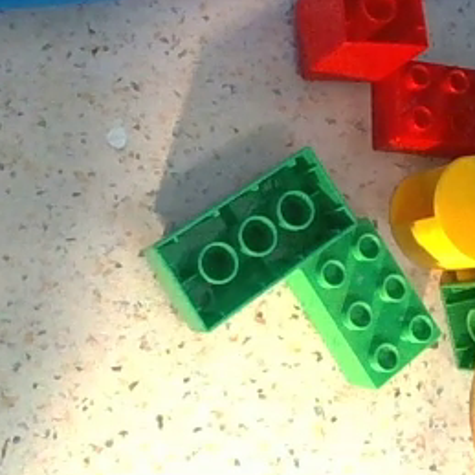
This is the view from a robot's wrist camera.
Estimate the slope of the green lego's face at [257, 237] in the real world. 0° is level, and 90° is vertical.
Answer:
7°
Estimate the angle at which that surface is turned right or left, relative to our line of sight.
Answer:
15° right
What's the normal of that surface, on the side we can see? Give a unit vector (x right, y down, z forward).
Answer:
(0.22, -0.17, -0.96)
